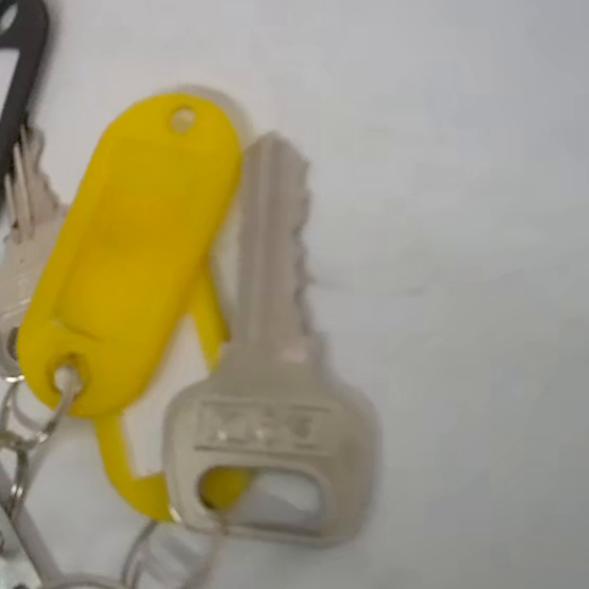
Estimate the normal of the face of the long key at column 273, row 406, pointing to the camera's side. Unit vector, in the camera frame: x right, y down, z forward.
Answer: [-0.17, -0.22, -0.96]
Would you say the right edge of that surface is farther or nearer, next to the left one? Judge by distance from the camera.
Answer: nearer
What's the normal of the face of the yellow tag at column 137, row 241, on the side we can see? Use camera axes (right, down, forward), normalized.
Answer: [-0.12, -0.26, -0.96]
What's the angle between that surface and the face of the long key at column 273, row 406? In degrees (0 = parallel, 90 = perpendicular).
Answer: 4 degrees
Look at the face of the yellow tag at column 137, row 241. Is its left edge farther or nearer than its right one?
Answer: farther
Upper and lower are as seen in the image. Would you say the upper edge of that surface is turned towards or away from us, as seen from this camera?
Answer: away from us
